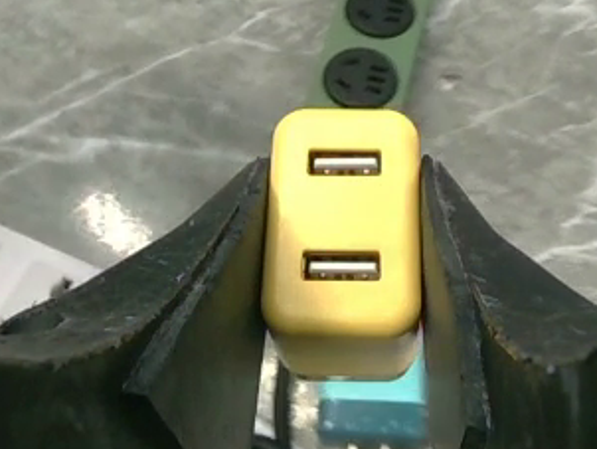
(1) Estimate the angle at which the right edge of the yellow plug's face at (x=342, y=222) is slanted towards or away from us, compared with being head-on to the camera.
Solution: Towards by 3°
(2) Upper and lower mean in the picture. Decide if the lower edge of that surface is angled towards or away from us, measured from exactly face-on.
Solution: Towards
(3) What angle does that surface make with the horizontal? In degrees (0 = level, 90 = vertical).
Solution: 7°
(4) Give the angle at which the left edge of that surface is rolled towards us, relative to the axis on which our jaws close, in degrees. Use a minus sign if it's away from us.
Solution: 0
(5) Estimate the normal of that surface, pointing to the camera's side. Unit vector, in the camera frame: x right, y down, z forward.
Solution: x=-0.10, y=-0.31, z=-0.95
